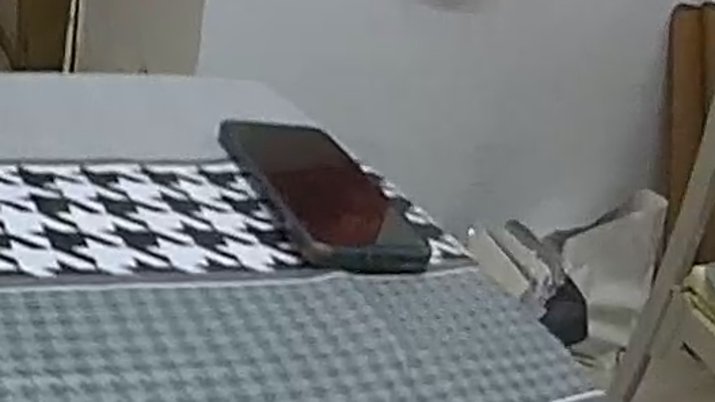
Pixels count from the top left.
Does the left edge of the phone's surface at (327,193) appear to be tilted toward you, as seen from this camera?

yes

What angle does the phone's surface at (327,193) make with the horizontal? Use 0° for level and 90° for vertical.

1 deg

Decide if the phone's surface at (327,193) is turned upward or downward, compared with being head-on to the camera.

upward

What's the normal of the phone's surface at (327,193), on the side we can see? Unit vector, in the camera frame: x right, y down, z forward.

[0.25, -0.89, -0.38]

